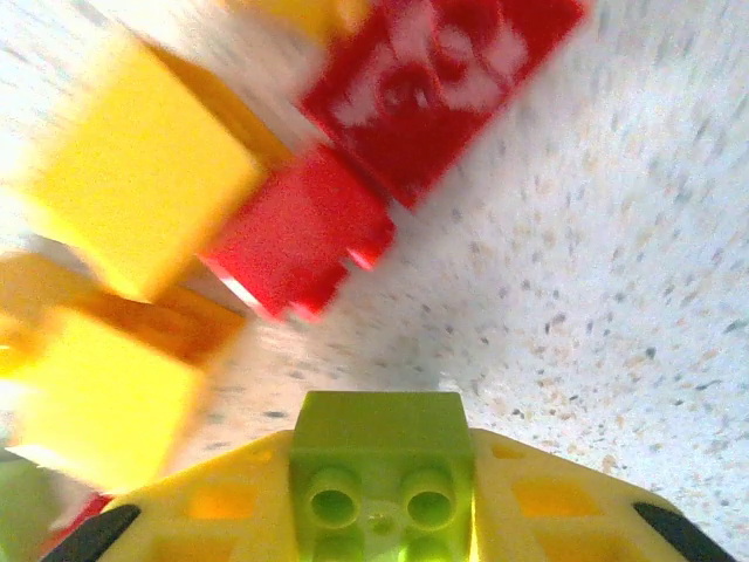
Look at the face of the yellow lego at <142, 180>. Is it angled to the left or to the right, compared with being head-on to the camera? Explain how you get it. Normal (right, down, forward): x=-0.08, y=0.24, z=-0.97
Result: to the left
